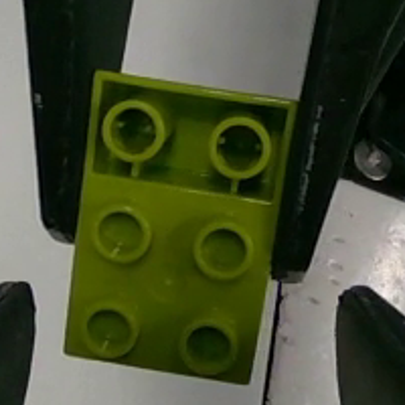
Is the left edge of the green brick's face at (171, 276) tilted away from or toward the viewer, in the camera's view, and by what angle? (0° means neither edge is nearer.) away from the viewer by 7 degrees
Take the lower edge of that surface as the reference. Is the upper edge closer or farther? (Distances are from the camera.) closer
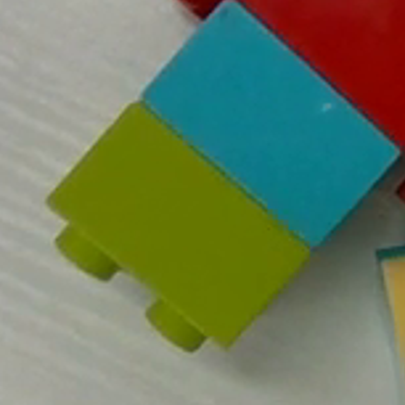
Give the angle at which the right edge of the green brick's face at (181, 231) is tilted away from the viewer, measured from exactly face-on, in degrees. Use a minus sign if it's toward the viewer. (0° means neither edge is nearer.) -8
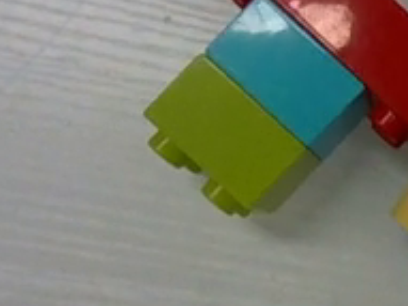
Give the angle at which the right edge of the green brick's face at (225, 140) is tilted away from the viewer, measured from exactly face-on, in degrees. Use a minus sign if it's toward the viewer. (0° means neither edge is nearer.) -13
